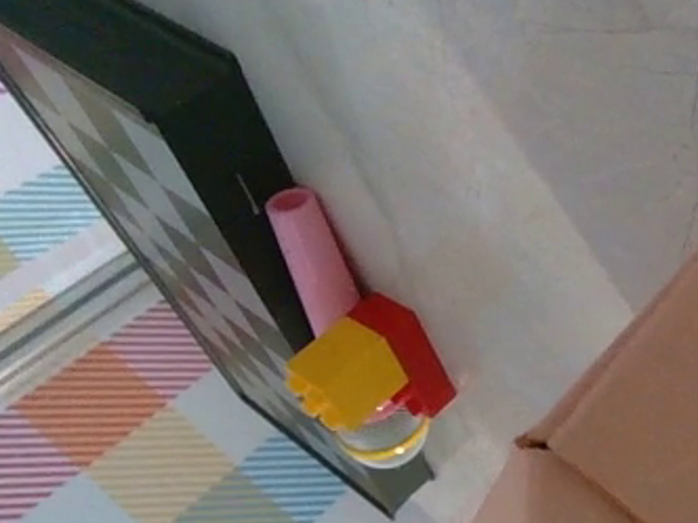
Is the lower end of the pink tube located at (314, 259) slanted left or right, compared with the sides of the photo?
right
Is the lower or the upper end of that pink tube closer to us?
the upper end
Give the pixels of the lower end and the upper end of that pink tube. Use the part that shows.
(341, 327) and (287, 190)
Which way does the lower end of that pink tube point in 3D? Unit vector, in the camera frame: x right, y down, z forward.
[0.26, 0.79, 0.55]
